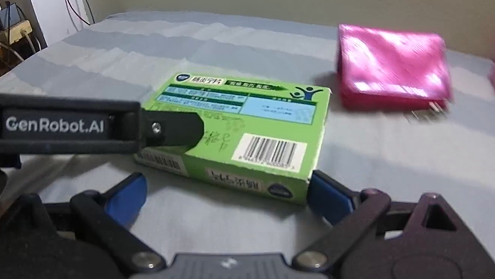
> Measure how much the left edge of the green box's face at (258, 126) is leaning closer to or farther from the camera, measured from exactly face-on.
8 deg farther.
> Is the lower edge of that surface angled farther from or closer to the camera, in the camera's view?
Closer.
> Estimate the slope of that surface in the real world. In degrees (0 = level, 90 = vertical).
7 deg.
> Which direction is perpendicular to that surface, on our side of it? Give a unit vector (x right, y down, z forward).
(-0.13, -0.67, -0.73)
